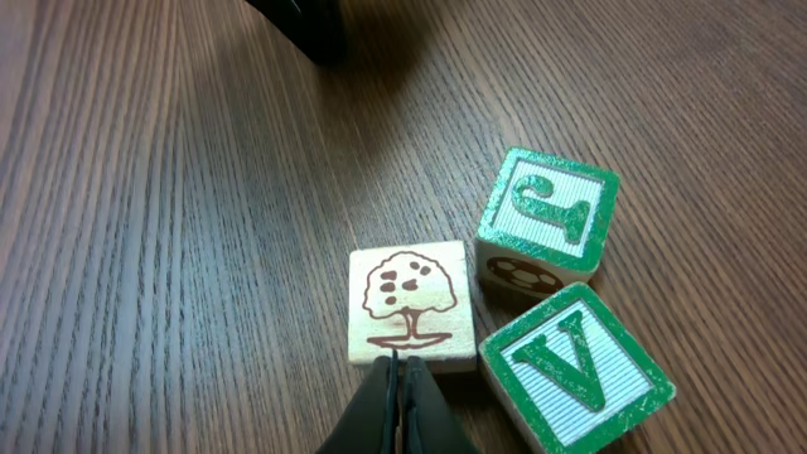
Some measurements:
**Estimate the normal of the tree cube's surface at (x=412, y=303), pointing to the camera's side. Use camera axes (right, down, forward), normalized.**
(-0.15, -0.45, -0.88)

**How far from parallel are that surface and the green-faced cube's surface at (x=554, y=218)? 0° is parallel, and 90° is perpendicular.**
3°

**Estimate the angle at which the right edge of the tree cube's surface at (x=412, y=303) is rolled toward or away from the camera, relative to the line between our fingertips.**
9° toward

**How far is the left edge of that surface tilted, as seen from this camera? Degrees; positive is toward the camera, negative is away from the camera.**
-8

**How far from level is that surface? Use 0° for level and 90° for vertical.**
3°

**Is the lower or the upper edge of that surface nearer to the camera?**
lower

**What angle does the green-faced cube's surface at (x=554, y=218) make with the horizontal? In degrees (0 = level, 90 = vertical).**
1°

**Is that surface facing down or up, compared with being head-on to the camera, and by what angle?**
26° up

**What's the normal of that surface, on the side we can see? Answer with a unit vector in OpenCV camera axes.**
(-0.19, -0.41, -0.89)

